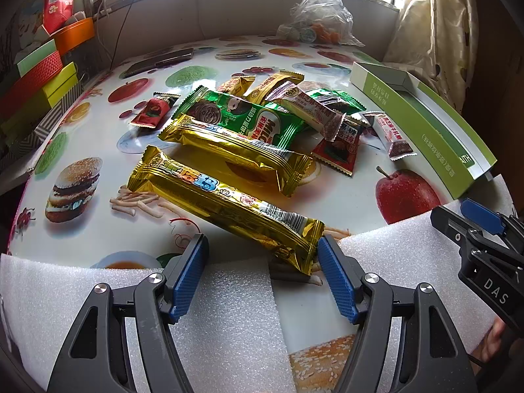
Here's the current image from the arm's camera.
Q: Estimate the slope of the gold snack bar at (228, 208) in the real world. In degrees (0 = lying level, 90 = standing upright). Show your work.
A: Ends: left (138, 160); right (321, 250)
Axis, right to left (right, down, forward): [-0.90, -0.43, 0.01]
Up: [0.01, -0.55, -0.84]
Result: 12°
